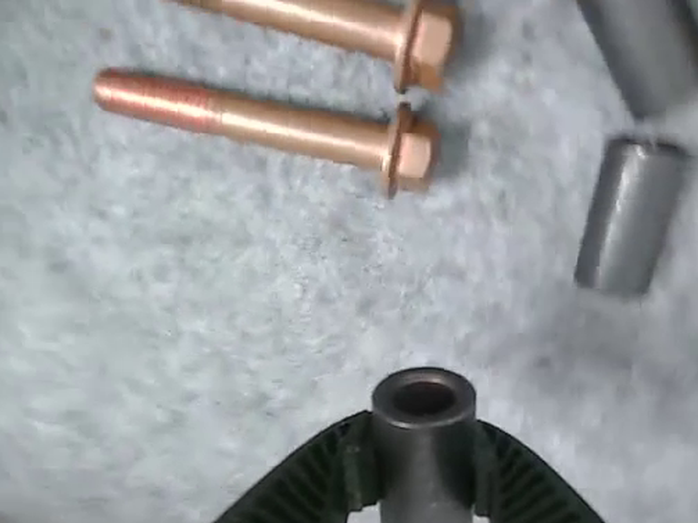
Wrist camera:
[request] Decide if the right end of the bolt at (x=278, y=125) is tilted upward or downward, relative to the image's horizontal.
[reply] down
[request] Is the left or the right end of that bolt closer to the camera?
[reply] right
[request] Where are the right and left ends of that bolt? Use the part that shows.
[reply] (x=435, y=160) and (x=94, y=85)
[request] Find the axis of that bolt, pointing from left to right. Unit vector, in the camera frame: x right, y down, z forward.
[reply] (0.95, 0.21, -0.24)
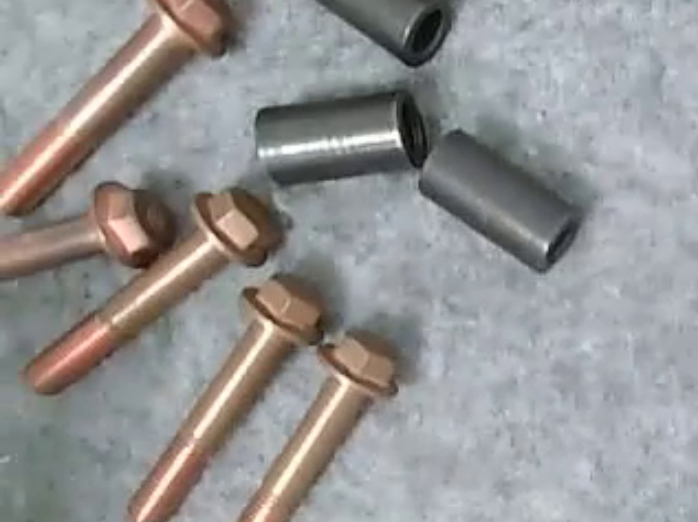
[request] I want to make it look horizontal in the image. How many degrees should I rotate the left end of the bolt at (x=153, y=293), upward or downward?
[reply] turn it up by 39 deg
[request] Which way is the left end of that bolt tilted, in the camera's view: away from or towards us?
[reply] away
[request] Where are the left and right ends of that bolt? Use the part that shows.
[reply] (x=34, y=388) and (x=265, y=205)
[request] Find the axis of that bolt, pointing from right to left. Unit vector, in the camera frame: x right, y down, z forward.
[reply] (-0.72, 0.58, 0.38)
